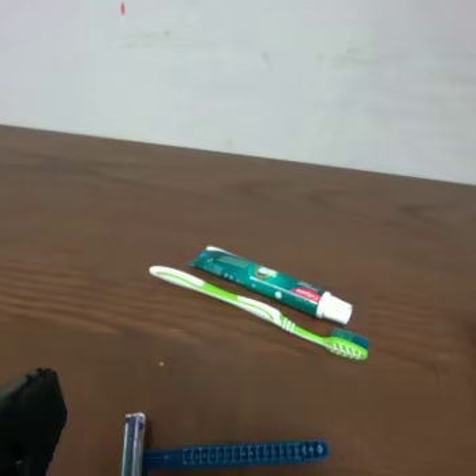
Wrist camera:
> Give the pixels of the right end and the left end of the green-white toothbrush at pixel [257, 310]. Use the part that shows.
[366, 357] and [152, 264]
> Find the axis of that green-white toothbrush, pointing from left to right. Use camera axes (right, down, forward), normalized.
(0.87, 0.33, -0.36)
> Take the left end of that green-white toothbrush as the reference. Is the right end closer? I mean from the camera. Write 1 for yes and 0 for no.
1
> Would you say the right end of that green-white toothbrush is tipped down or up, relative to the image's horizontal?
down
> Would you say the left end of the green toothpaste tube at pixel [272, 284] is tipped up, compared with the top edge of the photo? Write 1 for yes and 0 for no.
1
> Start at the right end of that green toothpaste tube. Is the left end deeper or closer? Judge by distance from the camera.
deeper
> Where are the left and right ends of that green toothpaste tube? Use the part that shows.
[195, 252] and [350, 316]
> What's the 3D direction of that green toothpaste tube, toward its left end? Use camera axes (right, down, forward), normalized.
(-0.83, -0.31, 0.46)
